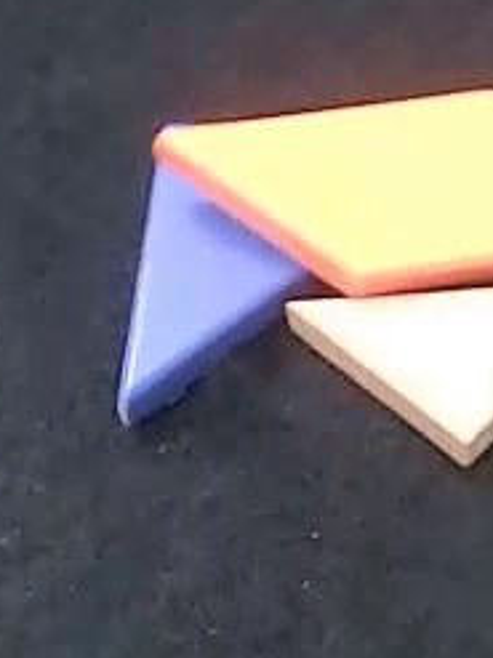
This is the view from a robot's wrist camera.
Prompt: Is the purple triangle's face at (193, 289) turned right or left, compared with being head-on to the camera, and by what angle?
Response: 13° left

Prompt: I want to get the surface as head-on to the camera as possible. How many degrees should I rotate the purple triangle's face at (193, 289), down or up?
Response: Turn it 28° down

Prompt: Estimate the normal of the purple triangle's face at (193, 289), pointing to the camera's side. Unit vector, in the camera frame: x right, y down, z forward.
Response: [-0.16, -0.44, -0.89]

